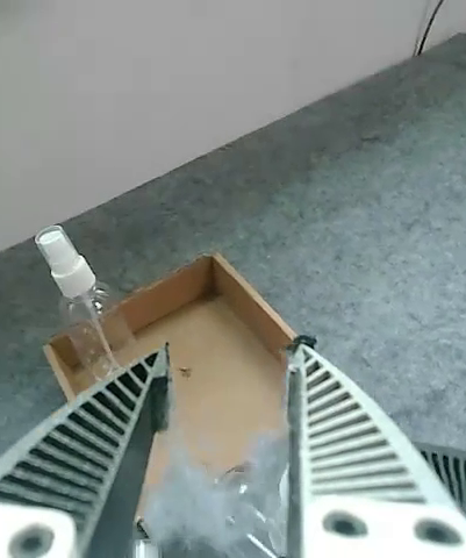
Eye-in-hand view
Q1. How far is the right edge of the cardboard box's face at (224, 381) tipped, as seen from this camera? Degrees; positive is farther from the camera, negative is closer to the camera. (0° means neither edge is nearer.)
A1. -5

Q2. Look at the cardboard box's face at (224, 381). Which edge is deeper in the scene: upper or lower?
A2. Upper.

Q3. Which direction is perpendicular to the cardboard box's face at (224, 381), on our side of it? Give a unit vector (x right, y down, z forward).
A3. x=-0.06, y=-0.64, z=-0.76

